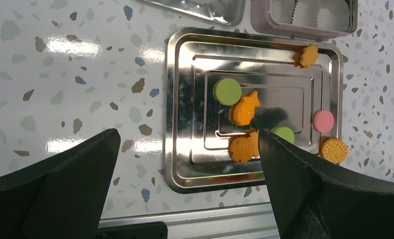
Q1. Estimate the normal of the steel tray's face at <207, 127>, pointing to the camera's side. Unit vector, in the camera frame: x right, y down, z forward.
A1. [0.30, 0.12, -0.95]

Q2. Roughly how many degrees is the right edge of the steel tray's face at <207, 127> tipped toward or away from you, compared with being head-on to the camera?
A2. 20 degrees away

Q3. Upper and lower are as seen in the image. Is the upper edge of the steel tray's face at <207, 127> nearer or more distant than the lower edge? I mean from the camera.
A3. Nearer

